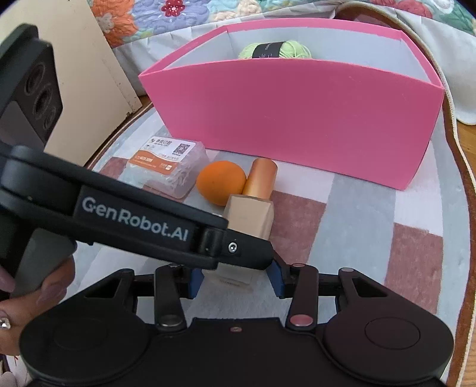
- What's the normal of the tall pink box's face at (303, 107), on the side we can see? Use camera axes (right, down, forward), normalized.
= [-0.45, 0.78, -0.44]
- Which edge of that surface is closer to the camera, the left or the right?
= The right edge
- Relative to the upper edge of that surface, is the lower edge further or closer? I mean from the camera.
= Further
